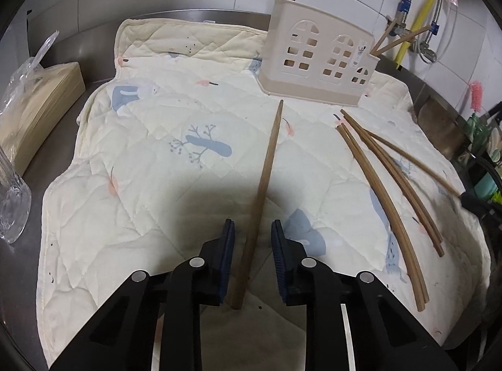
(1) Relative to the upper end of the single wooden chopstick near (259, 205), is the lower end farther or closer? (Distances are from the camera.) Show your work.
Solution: Ends: lower (234, 309); upper (281, 99)
Axis, upper to lower (right, down, forward): (-0.21, 0.76, -0.62)
Result: Closer.
